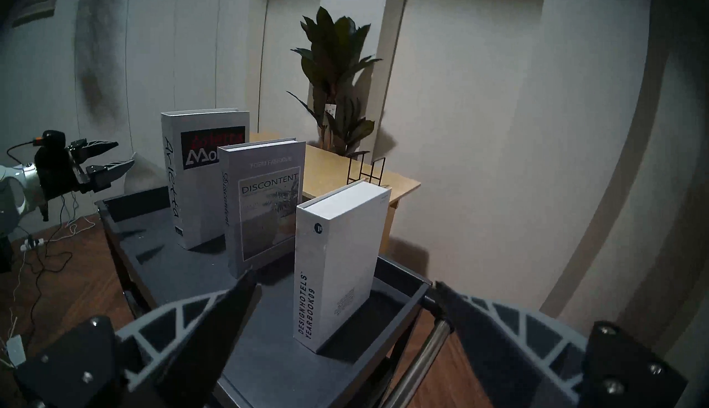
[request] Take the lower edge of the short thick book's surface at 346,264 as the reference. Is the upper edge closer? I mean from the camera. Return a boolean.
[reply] true
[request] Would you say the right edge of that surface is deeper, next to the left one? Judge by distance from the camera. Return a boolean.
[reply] true
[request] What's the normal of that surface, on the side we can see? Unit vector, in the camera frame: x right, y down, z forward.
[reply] [0.82, 0.32, -0.47]
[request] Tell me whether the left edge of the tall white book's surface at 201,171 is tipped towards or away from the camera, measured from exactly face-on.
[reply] towards
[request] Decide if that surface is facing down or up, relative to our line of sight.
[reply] down
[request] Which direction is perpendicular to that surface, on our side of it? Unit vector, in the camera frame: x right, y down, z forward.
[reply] [0.84, 0.36, -0.40]
